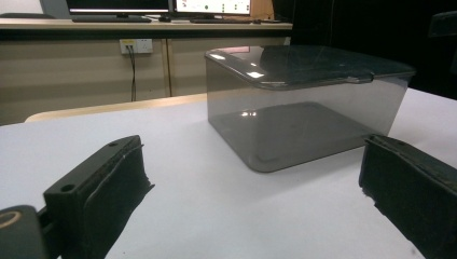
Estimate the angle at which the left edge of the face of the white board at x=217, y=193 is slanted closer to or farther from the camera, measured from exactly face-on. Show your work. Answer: Normal (right, down, forward): [0.03, -0.88, -0.47]
Result: 0 degrees
